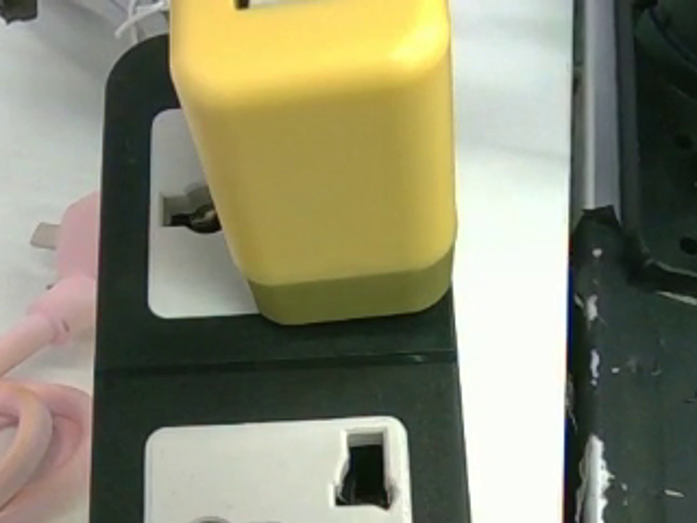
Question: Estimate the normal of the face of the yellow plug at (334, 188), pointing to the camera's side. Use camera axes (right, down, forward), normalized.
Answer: [0.04, 0.83, -0.56]

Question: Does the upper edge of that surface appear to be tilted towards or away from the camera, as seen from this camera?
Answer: towards

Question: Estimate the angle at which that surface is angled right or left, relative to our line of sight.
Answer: 3° right

